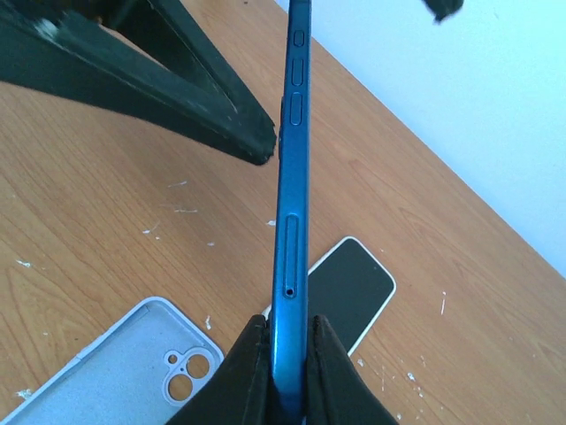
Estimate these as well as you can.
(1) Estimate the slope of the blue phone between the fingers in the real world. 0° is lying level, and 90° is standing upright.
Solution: 12°
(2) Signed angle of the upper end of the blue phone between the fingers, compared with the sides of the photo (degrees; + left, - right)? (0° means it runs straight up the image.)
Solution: -2
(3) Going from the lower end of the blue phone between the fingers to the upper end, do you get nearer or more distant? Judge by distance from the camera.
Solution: More distant
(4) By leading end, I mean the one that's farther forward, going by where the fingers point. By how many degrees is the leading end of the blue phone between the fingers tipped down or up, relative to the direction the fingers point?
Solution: Up by 37°
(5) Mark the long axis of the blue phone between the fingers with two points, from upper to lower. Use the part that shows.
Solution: (299,0) and (285,422)
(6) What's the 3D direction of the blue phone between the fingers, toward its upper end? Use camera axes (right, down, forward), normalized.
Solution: [0.04, -0.91, 0.42]
